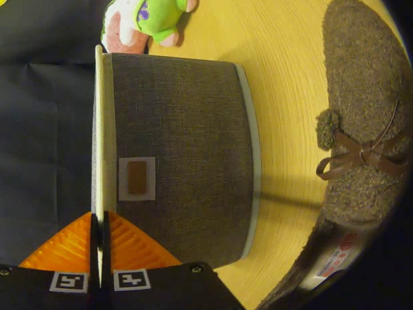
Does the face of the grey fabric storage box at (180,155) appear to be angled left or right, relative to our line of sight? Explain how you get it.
Normal (right, down, forward): (0.57, -0.06, -0.82)
Result: Right

